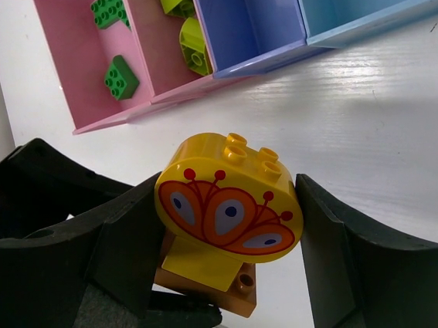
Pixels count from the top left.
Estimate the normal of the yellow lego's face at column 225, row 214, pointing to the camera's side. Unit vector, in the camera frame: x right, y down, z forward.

[-0.14, 0.45, -0.88]

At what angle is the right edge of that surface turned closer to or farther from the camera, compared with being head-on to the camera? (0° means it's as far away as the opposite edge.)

8° closer to the camera

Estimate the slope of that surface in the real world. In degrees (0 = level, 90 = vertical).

30°

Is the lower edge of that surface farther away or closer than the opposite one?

farther away

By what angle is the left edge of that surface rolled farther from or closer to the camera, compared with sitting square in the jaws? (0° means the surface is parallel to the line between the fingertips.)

3° farther from the camera

